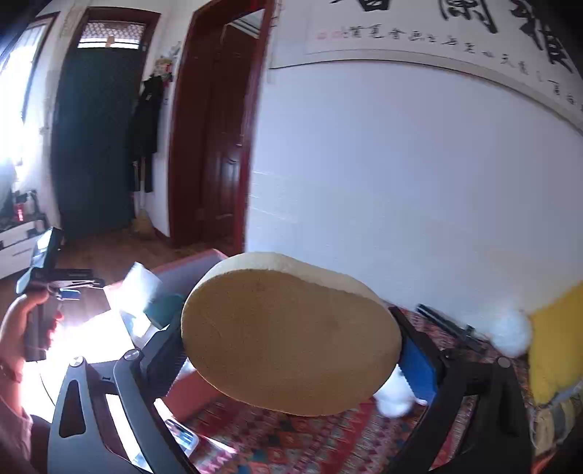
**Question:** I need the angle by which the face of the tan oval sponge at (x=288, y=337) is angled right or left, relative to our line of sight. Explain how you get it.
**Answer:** Normal (right, down, forward): (-0.02, 0.18, -0.98)
Result: 2 degrees left

